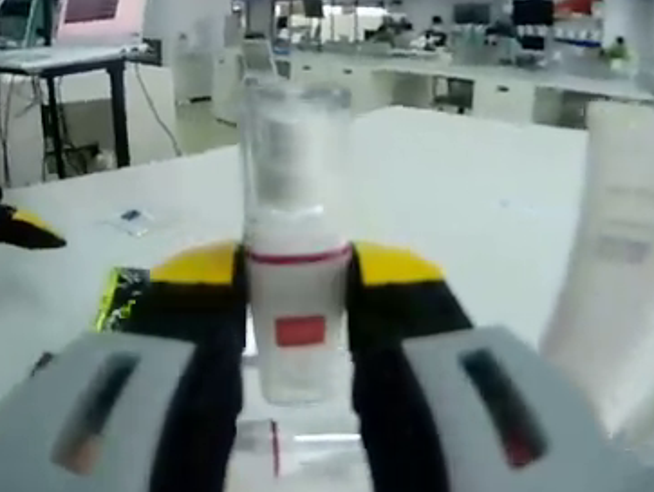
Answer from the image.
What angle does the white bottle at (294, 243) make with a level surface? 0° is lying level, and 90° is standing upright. 87 degrees
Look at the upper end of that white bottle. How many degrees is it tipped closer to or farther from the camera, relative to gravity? closer by 1 degree
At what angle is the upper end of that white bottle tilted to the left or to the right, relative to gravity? left by 3 degrees
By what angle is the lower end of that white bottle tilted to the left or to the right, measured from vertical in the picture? right by 2 degrees
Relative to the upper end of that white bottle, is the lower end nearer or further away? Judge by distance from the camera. further away
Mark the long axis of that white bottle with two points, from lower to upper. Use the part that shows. (301, 403) and (287, 79)
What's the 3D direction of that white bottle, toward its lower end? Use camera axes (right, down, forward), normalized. (0.00, 0.84, 0.54)
